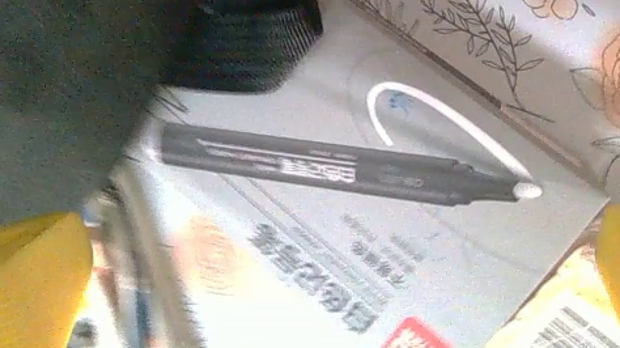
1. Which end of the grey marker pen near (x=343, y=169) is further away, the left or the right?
the left end
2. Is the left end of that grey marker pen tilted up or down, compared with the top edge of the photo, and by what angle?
up by 8°
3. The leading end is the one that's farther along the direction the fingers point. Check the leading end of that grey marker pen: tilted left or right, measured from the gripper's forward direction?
left
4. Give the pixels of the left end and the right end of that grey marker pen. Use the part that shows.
(x=152, y=141) and (x=540, y=196)
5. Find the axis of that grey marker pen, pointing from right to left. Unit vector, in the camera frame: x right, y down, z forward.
x=-0.95, y=-0.14, z=0.27
